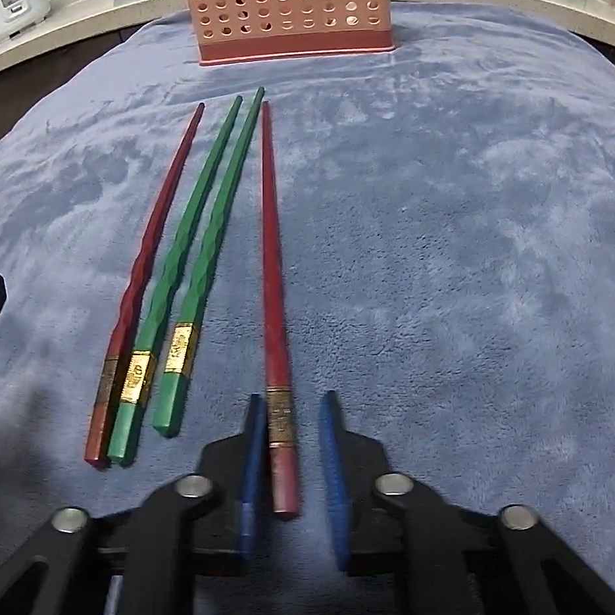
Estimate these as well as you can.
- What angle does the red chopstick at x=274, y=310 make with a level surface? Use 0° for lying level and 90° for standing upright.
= 0°
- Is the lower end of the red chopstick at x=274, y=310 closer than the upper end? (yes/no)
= Yes
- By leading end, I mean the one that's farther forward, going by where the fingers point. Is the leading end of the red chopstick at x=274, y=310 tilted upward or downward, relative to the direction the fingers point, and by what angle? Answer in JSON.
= {"direction": "up", "degrees": 38}
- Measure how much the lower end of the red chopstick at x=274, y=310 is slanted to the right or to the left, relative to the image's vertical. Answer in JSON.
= {"direction": "right", "degrees": 3}
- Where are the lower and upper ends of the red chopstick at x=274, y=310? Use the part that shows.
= x=287, y=519 and x=265, y=101
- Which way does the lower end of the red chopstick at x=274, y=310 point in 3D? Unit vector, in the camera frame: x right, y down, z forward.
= [0.09, 0.79, -0.60]
